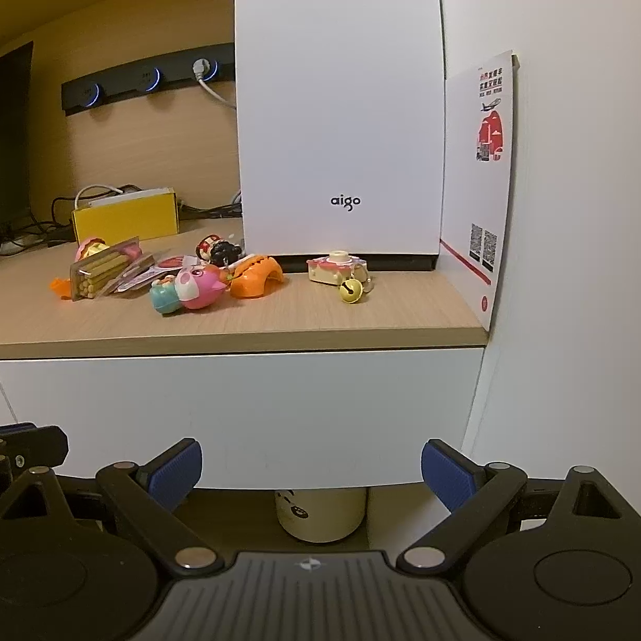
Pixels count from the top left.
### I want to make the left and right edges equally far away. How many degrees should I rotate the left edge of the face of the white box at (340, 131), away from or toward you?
Turn it away from me by 5 deg

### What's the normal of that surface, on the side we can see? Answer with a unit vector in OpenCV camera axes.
(0.04, 0.41, -0.91)

